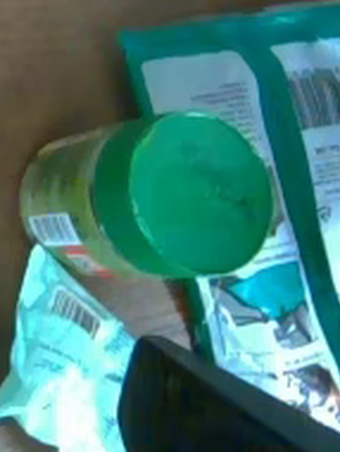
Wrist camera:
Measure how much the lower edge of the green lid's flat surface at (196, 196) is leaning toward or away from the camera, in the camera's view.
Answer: toward the camera by 6 degrees
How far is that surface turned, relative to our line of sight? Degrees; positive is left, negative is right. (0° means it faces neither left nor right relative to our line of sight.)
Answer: -40
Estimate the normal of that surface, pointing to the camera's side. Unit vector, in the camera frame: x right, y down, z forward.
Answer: [0.61, -0.05, -0.79]
